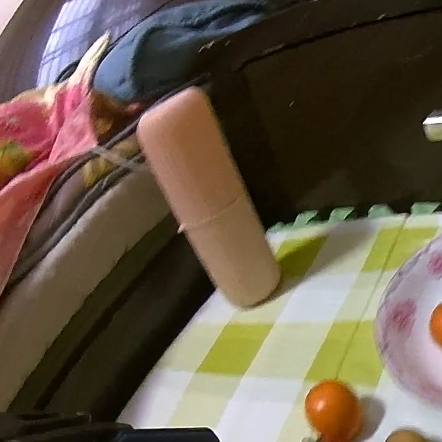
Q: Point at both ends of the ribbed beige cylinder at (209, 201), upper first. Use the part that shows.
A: (165, 100) and (260, 302)
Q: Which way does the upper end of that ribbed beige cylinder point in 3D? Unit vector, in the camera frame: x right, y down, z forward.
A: x=-0.45, y=-0.83, z=-0.33
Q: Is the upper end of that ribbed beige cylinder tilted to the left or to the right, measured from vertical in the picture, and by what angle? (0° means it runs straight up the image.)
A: left by 25 deg
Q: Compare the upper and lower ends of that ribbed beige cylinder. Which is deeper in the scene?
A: lower
